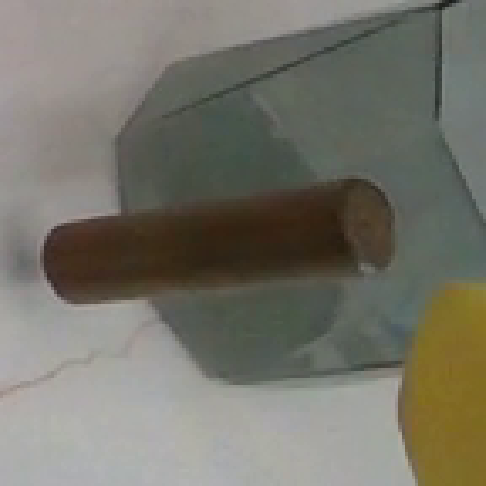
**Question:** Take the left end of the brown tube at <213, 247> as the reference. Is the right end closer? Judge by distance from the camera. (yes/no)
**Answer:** Yes.

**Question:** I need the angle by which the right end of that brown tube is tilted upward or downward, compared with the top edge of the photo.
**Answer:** Up by 7 deg.

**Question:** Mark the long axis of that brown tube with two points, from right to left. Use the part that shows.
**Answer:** <395, 224> and <43, 269>

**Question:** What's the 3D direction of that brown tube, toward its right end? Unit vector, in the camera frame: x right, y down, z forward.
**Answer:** [0.80, -0.14, -0.58]

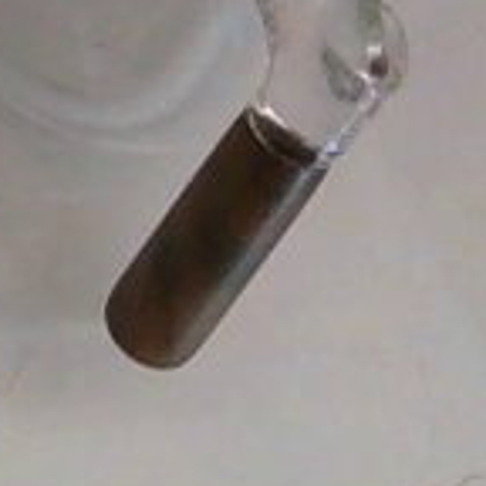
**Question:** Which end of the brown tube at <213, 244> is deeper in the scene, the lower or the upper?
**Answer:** Lower.

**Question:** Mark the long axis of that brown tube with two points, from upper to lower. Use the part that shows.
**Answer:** <291, 133> and <132, 357>

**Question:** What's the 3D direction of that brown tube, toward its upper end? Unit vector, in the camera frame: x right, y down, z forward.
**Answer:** [0.50, -0.67, -0.55]

